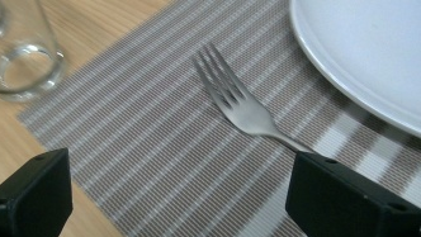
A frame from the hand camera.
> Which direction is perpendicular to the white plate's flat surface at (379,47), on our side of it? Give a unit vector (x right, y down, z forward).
(0.15, -0.56, -0.81)
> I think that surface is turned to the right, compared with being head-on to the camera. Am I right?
yes
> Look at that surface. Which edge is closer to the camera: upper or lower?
lower
